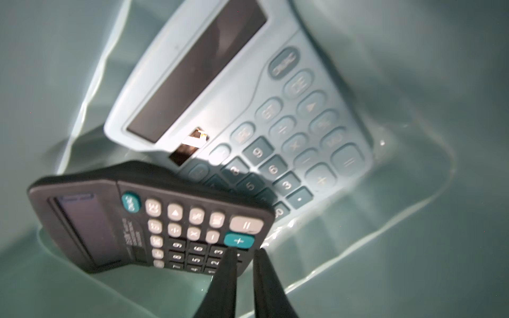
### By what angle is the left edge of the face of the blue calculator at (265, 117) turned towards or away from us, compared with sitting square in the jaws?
Towards us by 1°.

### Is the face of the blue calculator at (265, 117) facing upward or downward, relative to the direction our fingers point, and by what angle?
Downward by 3°.

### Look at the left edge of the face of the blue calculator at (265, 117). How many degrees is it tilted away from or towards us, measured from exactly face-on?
Towards us by 6°.

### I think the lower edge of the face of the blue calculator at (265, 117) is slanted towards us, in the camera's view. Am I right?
No.

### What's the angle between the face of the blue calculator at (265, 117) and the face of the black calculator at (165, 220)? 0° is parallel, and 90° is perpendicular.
2°.

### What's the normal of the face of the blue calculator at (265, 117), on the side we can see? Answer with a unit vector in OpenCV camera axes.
[0.05, 0.50, -0.86]

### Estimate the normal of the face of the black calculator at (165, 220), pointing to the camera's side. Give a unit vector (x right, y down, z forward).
[0.06, 0.53, -0.85]

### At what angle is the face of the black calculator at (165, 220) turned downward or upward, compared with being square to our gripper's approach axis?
Downward by 4°.

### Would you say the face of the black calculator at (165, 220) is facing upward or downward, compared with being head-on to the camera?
Downward.

